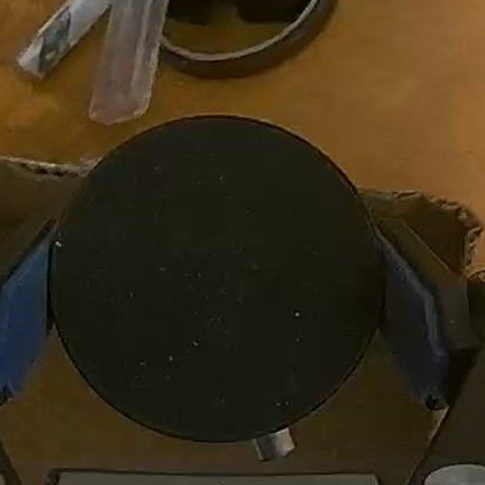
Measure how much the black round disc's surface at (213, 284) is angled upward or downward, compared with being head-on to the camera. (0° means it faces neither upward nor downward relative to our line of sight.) 0 degrees
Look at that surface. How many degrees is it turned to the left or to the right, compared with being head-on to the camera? right by 1 degree
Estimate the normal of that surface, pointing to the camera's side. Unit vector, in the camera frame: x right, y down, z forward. [0.05, -0.05, -1.00]
